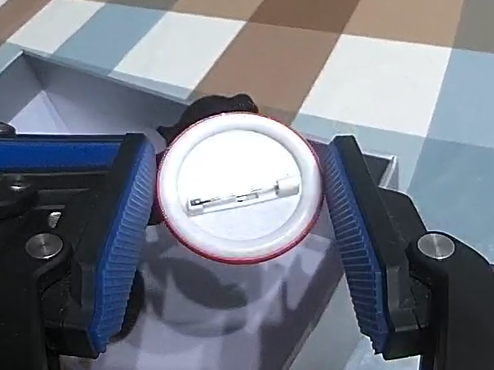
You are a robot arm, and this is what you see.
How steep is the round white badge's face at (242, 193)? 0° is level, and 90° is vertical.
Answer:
16°
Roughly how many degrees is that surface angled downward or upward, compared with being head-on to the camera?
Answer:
24° up
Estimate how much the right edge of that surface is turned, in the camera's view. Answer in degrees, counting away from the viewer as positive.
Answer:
-1
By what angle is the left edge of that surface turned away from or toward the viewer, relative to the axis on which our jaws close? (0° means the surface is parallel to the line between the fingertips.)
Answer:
1° away
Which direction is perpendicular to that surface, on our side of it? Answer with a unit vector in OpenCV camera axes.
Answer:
x=-0.01, y=-0.42, z=-0.91
